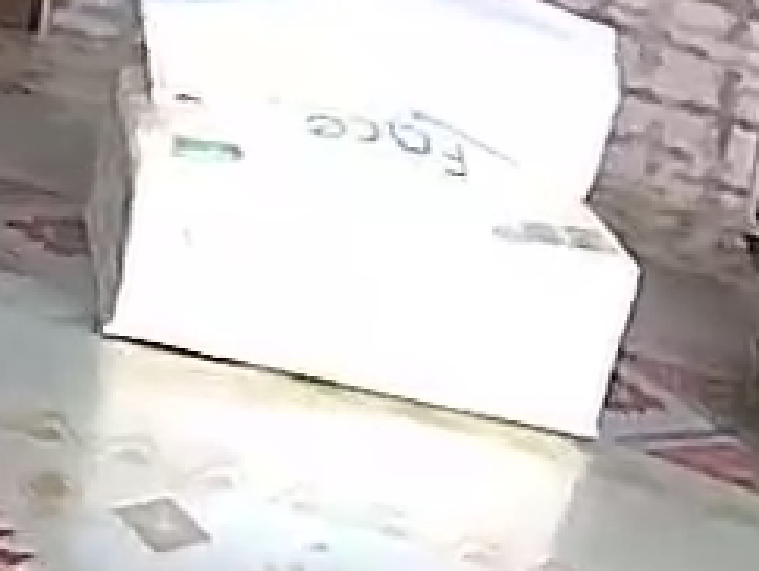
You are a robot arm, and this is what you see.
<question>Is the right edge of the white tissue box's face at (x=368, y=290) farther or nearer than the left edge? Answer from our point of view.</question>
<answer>Farther</answer>
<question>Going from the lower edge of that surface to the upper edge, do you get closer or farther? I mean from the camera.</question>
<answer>Closer</answer>
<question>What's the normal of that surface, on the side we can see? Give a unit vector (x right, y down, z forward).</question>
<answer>[0.21, 0.33, -0.92]</answer>
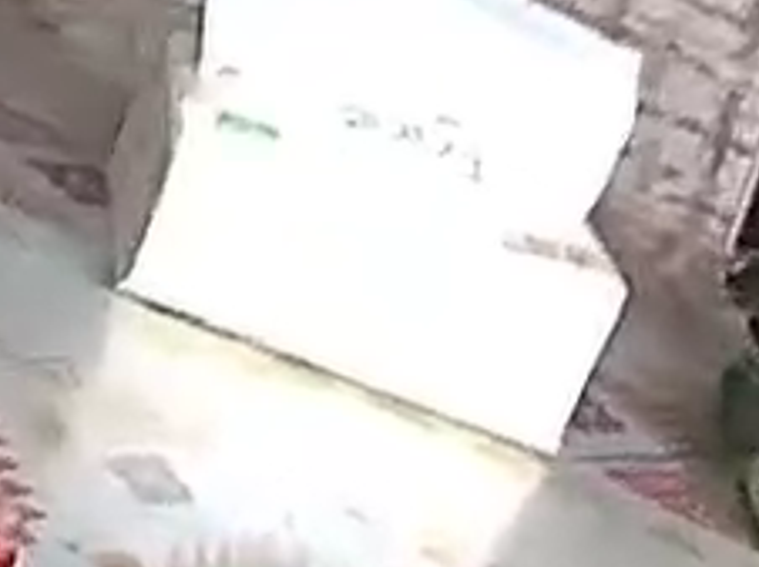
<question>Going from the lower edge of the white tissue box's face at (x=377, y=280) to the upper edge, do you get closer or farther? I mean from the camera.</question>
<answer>Closer</answer>
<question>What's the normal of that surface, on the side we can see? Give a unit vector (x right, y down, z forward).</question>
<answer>[0.17, 0.38, -0.91]</answer>
